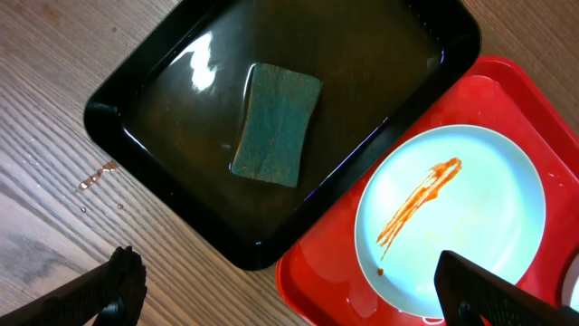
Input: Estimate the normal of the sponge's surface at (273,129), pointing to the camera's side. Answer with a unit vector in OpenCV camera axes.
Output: [0.02, 0.14, -0.99]
